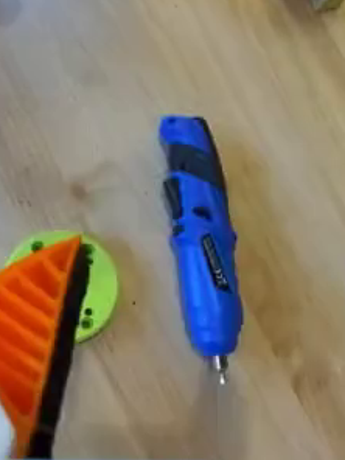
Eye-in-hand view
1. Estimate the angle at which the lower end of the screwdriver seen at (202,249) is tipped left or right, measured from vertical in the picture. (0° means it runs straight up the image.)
8 degrees right.
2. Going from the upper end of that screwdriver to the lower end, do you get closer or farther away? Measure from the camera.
Closer.
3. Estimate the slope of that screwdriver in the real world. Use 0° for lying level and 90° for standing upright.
3 degrees.
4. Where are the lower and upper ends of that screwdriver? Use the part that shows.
(220,383) and (184,113)
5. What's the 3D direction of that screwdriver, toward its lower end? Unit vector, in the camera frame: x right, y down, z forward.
(0.11, 0.96, -0.27)
